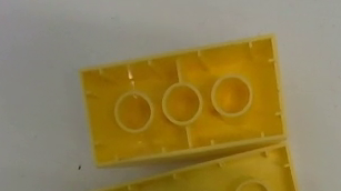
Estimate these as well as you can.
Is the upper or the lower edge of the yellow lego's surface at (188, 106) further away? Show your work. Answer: Normal (right, down, forward): (-0.21, -0.21, -0.95)
Result: Upper
